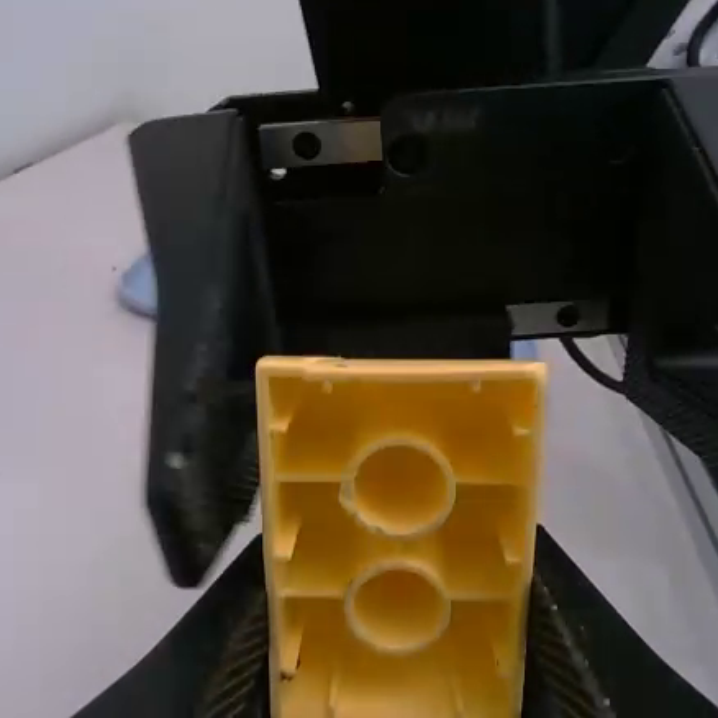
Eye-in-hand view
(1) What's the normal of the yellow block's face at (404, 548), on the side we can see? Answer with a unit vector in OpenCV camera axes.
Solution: x=-0.08, y=0.17, z=-0.98
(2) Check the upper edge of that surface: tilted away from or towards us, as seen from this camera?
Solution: towards
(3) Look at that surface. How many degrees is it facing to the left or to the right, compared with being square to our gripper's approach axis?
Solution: 2° left
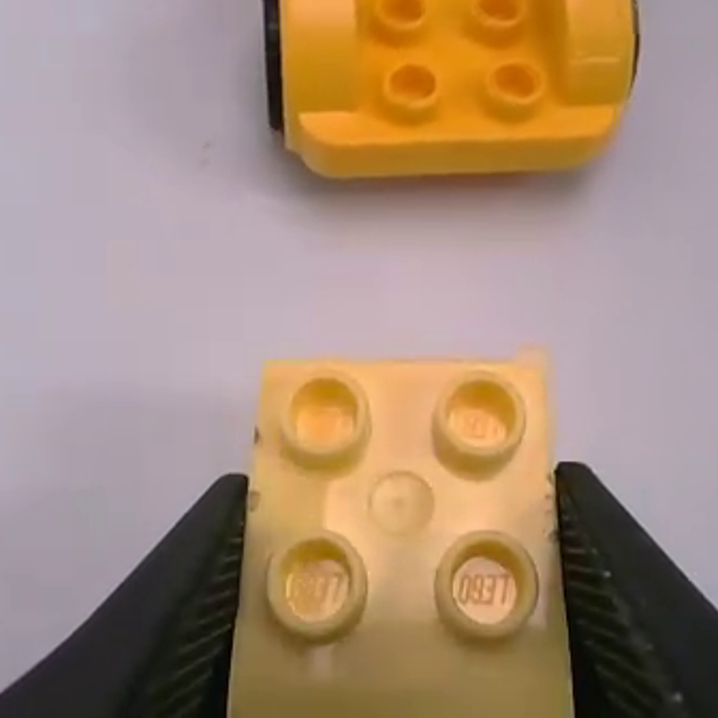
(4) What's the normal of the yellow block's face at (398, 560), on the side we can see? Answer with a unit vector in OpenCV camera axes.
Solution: x=0.00, y=-0.38, z=-0.93
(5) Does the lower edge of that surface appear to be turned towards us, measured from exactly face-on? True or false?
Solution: true
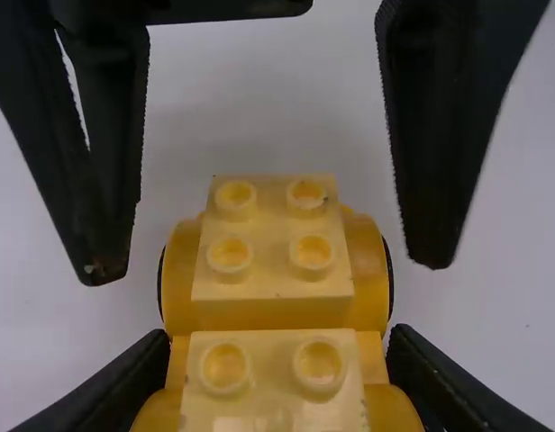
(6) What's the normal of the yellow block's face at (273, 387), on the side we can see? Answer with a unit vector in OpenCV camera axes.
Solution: x=-0.03, y=-0.61, z=-0.79
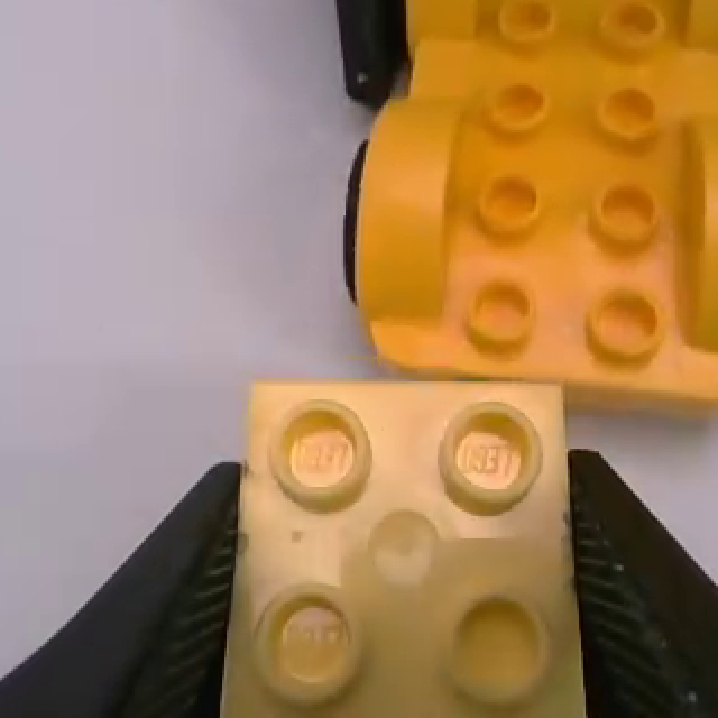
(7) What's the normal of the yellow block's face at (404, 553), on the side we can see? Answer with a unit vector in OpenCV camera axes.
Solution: x=-0.10, y=-0.24, z=-0.97
